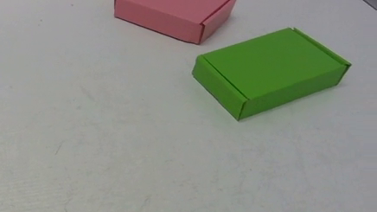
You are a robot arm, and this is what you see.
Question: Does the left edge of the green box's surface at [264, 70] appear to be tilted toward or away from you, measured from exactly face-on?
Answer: Toward.

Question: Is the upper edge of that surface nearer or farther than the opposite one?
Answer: Farther.

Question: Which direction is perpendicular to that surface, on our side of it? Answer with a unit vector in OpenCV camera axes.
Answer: x=0.12, y=-0.78, z=-0.62

